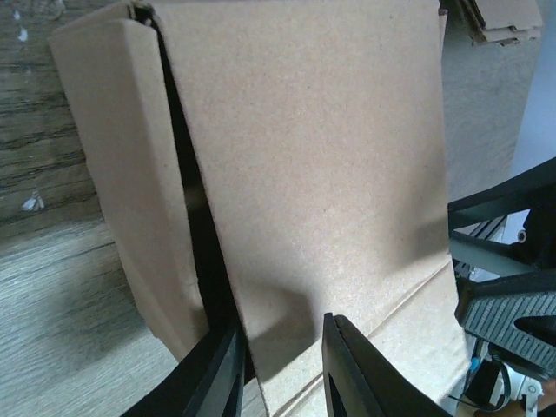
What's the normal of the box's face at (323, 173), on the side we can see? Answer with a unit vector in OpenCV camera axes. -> [0.64, 0.13, -0.76]
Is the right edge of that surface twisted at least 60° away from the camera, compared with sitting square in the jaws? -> no
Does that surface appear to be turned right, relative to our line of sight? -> yes
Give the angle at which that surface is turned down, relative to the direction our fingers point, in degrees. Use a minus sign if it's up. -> -14
